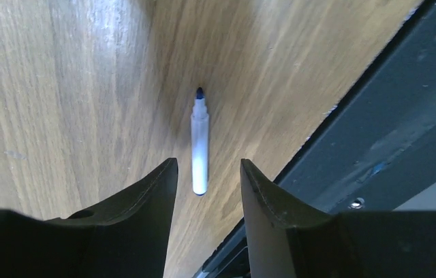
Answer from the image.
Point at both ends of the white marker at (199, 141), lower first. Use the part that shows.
(199, 195) and (200, 88)
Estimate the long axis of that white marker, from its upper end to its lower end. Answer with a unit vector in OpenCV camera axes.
[-0.05, 0.70, 0.71]
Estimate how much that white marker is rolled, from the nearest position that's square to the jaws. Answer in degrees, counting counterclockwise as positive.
-3
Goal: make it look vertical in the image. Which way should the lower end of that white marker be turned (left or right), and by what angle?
0°
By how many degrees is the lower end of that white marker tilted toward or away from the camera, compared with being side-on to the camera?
away by 48°
